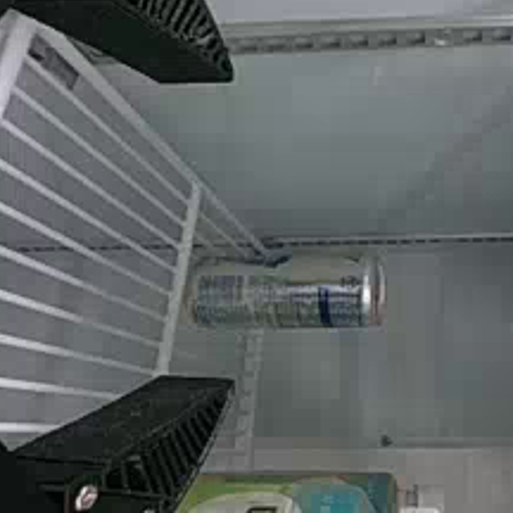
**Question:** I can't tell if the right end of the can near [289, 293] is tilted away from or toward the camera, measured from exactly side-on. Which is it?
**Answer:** toward

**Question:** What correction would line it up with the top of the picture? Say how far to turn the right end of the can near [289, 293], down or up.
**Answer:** turn it down by 1°

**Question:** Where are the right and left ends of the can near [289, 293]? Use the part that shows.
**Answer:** [383, 291] and [186, 296]

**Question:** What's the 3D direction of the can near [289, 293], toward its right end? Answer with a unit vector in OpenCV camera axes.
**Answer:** x=0.94, y=-0.02, z=-0.35

